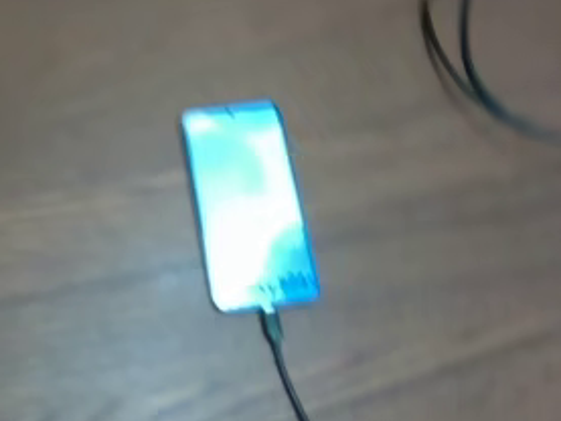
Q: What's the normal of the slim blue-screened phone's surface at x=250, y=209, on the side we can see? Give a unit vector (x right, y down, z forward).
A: x=0.25, y=-0.34, z=-0.91
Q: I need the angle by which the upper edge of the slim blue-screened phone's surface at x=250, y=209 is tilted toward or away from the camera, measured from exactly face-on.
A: Away by 20°.
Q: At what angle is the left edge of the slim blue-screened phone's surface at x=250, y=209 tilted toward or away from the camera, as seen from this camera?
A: Toward by 13°.
